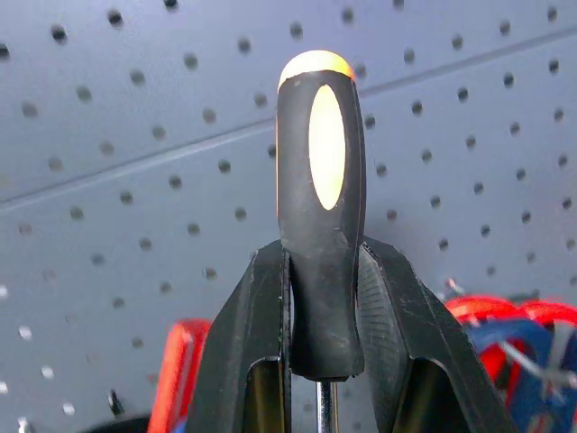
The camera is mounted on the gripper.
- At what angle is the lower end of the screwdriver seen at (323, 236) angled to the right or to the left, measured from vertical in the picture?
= 1 degree right
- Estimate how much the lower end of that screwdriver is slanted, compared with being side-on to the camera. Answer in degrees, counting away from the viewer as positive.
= -2
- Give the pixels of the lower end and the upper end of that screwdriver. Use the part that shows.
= (327, 432) and (317, 50)
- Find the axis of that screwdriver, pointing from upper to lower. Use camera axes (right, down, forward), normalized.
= x=0.02, y=1.00, z=-0.09
